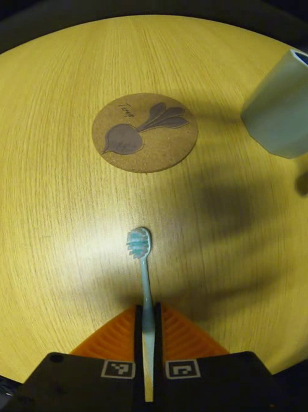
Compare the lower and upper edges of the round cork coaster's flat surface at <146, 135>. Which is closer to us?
Lower
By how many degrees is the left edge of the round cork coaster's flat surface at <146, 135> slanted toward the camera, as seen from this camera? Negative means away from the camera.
0
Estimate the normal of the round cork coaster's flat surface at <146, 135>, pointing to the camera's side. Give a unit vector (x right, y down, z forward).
x=0.03, y=-0.12, z=-0.99
